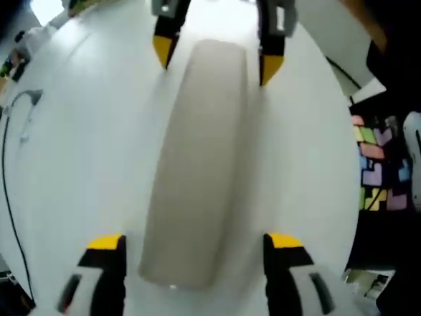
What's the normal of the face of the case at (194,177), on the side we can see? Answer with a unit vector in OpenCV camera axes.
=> x=0.12, y=-0.23, z=-0.97
